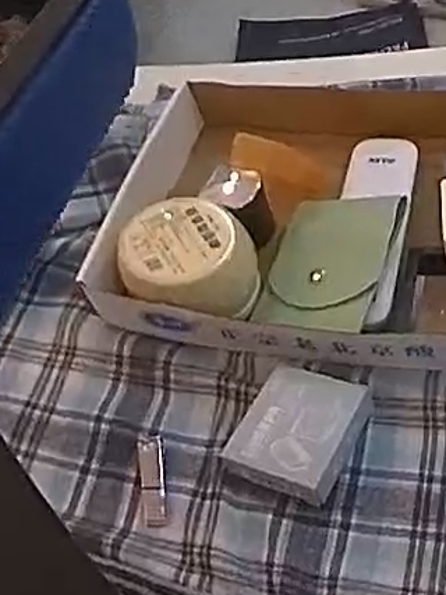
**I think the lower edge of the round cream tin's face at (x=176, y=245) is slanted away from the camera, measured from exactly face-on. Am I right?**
no

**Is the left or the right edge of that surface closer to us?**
the right edge

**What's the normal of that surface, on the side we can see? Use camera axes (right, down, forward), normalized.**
x=-0.24, y=-0.61, z=-0.76

